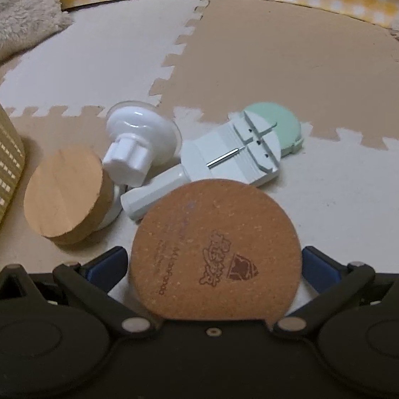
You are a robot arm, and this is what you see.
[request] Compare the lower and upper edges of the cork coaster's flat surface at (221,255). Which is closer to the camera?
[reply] lower
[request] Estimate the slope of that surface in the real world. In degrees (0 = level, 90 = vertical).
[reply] 2 deg
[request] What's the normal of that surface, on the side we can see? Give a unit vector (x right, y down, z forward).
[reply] x=-0.06, y=-0.41, z=-0.91
